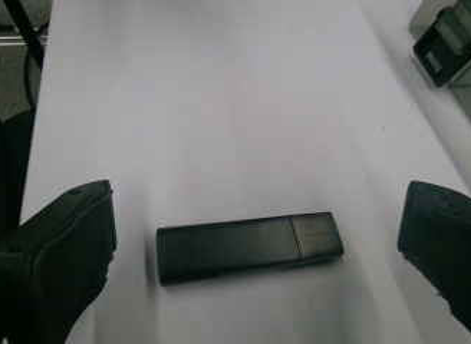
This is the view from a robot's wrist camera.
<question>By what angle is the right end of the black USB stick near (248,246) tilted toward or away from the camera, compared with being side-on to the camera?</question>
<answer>away by 12°</answer>
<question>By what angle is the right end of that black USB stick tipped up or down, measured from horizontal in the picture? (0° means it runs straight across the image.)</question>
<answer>up by 7°</answer>
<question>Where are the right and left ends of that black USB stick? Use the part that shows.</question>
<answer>(340,235) and (157,256)</answer>
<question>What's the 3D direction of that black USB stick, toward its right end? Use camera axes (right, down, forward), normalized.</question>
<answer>(0.98, -0.08, 0.18)</answer>
